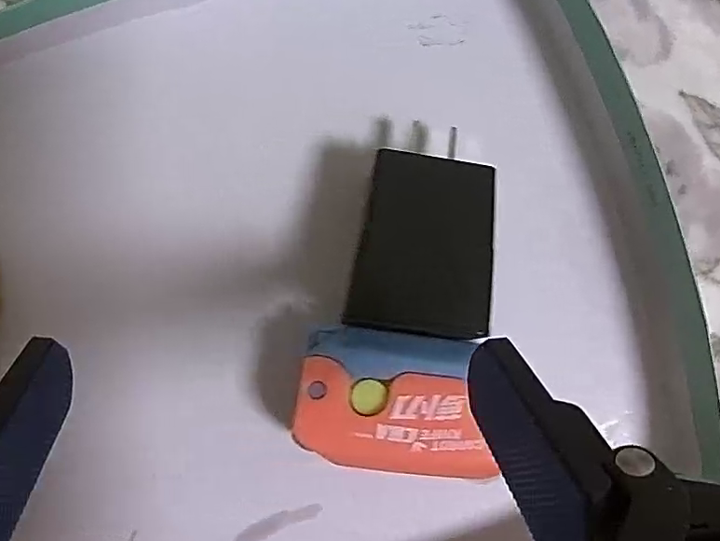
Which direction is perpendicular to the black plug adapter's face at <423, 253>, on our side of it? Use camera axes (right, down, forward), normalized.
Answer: x=0.10, y=-0.19, z=-0.98
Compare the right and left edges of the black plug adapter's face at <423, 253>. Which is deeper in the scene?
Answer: Right.
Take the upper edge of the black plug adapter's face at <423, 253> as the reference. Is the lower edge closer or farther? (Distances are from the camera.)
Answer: Closer.
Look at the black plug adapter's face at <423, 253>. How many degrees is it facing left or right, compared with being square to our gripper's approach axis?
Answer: 4 degrees left.
